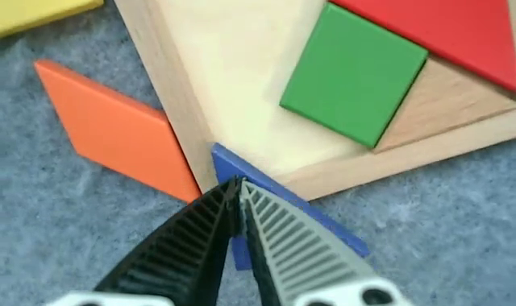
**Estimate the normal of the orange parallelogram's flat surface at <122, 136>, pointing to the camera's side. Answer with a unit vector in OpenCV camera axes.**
[-0.05, 0.33, -0.94]

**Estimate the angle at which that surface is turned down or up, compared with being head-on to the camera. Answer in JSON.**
{"direction": "down", "degrees": 18}

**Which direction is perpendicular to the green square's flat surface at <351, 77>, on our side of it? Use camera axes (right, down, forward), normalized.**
[-0.07, 0.32, -0.94]

